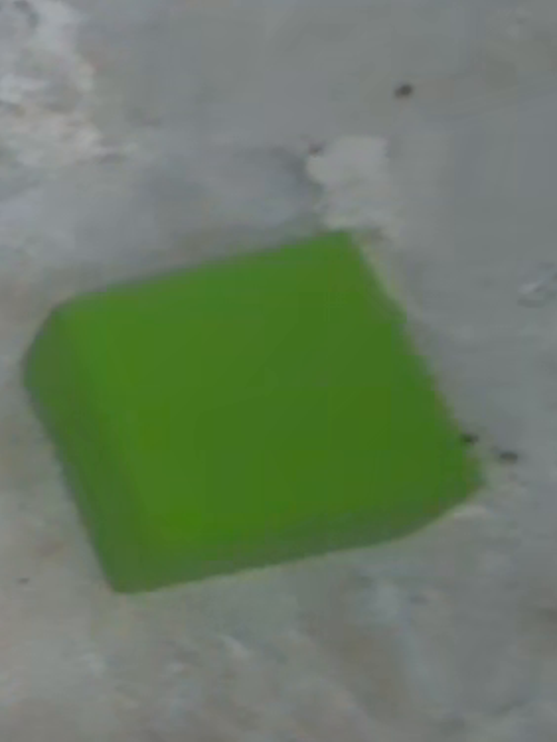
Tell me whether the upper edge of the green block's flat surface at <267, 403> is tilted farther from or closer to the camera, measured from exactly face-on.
Farther.
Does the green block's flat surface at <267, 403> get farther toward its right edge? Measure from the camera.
Yes.
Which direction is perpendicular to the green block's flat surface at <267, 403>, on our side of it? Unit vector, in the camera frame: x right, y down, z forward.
(0.32, -0.41, -0.85)
